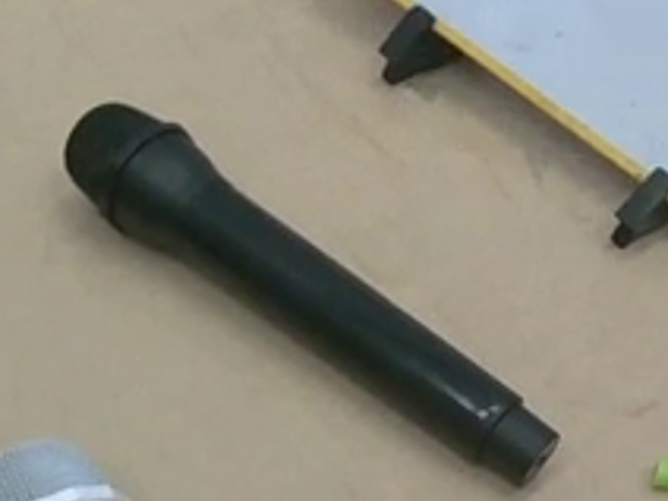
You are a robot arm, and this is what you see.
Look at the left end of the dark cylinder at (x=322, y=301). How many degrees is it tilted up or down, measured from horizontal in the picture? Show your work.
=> Ends: left (x=76, y=125); right (x=545, y=460)
Result: up by 36 degrees
